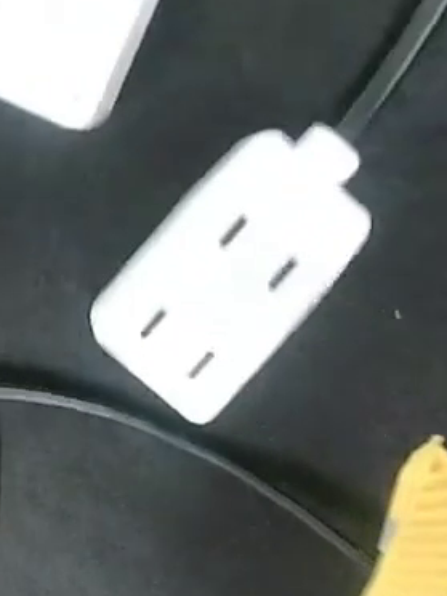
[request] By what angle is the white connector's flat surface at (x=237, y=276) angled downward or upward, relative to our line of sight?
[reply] 5° downward
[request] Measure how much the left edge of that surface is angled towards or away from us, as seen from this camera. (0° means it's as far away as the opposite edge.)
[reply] 6° towards us
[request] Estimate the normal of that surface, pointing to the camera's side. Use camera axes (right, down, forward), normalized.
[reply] [0.09, 0.11, -0.99]
